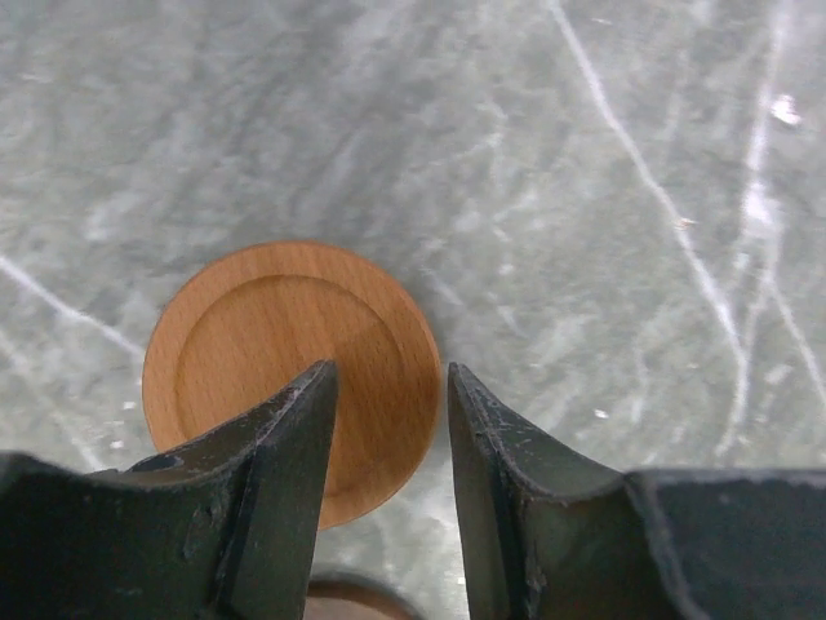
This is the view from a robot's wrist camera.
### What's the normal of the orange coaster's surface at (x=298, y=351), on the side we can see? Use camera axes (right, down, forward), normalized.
x=0.12, y=0.10, z=-0.99

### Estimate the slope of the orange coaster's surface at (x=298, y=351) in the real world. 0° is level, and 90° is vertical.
4°

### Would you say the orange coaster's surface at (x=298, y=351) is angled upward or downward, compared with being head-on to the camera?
downward

